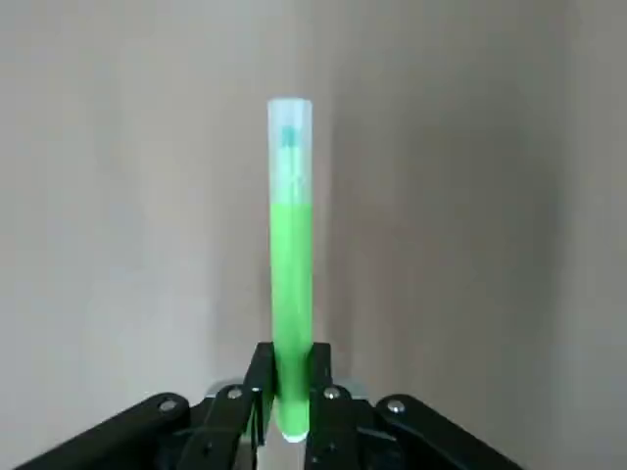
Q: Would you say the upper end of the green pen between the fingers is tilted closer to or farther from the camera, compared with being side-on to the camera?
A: closer to the camera
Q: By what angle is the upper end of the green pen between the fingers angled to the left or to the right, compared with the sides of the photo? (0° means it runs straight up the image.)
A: to the left by 1 deg
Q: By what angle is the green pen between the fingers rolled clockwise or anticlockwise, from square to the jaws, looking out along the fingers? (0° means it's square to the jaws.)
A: 0 deg
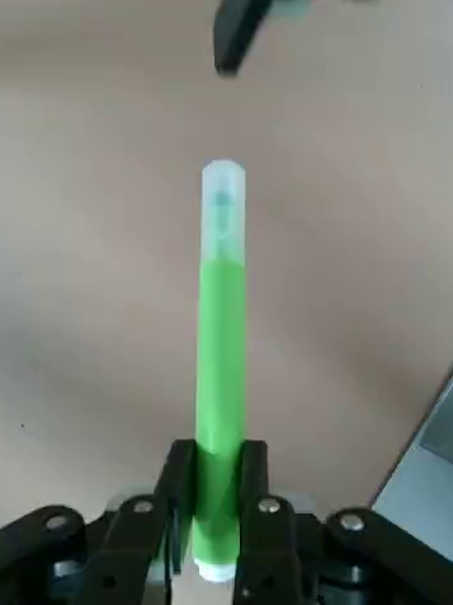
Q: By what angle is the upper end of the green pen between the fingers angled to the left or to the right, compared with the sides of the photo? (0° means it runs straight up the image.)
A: to the right by 2 deg
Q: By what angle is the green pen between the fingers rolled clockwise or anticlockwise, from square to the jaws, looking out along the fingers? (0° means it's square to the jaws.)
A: clockwise by 1 deg
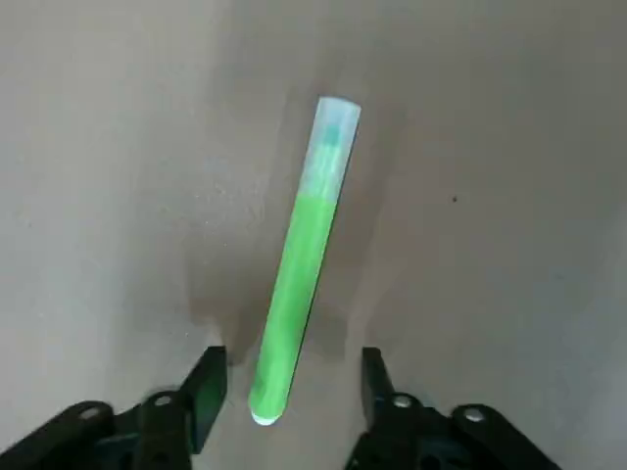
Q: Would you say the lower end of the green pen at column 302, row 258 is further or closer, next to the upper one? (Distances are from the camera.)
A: further
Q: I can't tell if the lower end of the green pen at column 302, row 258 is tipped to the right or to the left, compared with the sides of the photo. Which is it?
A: to the left
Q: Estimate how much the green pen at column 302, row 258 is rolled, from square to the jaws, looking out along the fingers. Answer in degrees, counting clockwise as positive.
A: 14
